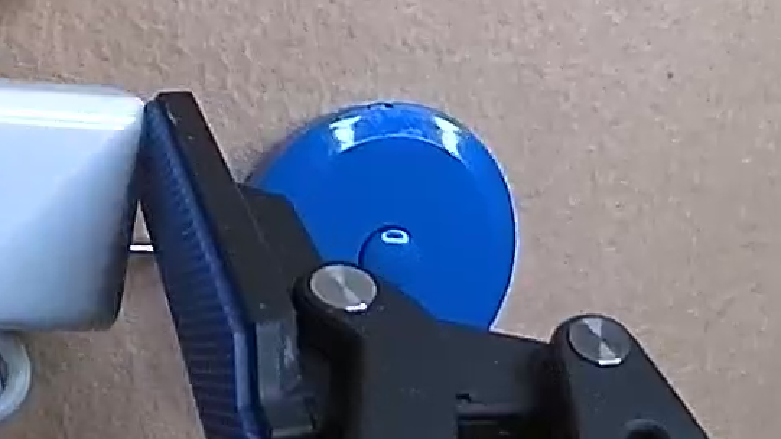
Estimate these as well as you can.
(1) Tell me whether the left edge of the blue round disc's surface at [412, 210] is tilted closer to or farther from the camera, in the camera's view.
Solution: closer
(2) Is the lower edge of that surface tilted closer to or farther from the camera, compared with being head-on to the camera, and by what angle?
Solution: 4 degrees farther
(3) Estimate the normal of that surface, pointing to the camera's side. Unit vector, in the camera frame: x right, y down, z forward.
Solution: (0.40, 0.08, -0.91)
